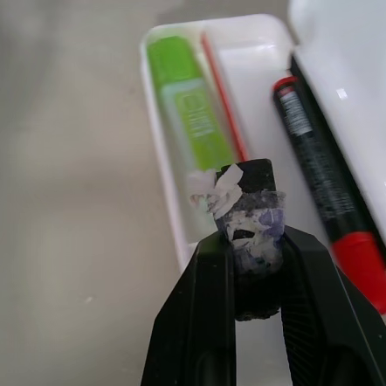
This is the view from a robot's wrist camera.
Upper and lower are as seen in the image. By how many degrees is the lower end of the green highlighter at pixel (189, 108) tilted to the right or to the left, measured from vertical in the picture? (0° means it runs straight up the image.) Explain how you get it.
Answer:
Ends: lower (211, 172); upper (163, 37)
Result: 20 degrees to the right
